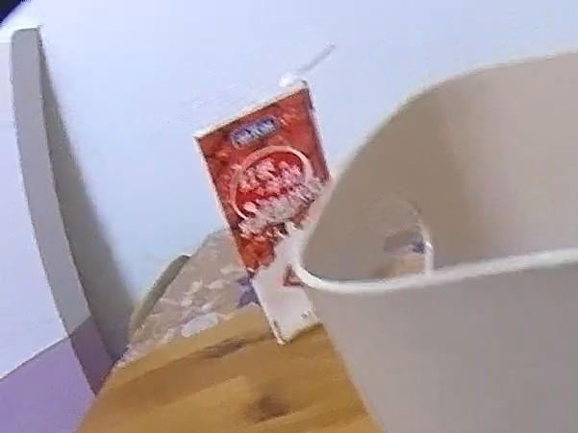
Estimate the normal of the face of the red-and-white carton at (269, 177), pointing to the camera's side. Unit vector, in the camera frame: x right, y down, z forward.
x=0.03, y=0.31, z=-0.95
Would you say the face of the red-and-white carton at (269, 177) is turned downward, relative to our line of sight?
Yep
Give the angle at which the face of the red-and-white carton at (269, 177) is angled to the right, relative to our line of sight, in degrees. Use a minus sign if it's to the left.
0
